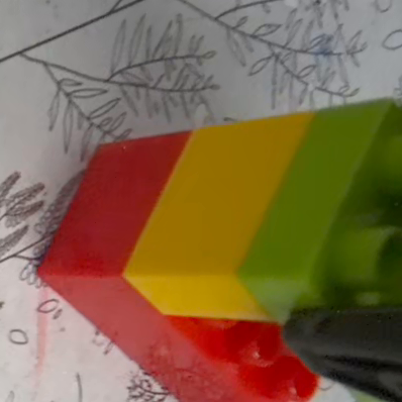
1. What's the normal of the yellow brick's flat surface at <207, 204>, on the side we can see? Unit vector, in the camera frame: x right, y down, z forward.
[-0.40, -0.54, -0.74]
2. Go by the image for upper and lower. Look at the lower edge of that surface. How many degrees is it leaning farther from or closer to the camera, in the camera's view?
36° closer
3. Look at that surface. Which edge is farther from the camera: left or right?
Left
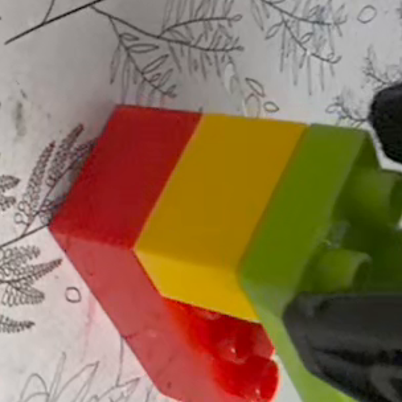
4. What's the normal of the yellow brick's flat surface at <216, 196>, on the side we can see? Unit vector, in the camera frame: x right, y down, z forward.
[-0.28, -0.53, -0.80]
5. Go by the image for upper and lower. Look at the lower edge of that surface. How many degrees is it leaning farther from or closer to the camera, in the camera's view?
34° closer
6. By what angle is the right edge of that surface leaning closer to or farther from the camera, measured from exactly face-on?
19° closer
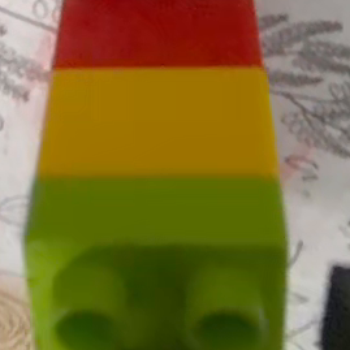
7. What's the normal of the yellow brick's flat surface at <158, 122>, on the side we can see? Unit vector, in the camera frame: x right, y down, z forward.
[0.01, -0.69, -0.72]
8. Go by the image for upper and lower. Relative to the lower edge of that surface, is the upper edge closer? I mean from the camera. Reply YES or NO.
NO
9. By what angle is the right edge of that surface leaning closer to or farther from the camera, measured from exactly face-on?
0°
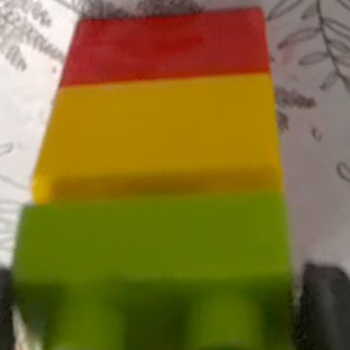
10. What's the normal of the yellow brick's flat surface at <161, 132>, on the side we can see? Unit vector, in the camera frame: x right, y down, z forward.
[-0.09, -0.76, -0.64]
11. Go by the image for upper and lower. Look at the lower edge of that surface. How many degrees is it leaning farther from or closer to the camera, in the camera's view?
52° closer
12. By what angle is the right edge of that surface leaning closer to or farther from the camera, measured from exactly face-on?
9° closer
